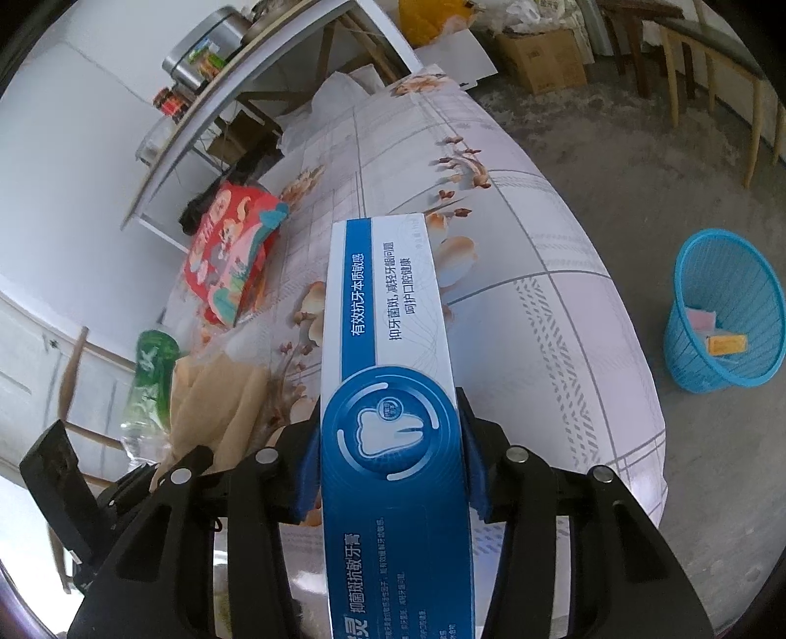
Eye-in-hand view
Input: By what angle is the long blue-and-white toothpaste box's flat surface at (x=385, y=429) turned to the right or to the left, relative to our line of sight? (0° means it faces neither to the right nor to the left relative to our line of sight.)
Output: 4 degrees left
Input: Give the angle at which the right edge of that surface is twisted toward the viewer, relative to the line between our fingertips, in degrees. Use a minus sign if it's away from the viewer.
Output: 3
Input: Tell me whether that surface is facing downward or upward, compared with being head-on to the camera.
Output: up
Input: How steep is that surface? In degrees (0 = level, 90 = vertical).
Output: 29 degrees
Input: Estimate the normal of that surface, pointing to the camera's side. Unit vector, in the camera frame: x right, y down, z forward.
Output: [-0.04, -0.53, -0.85]
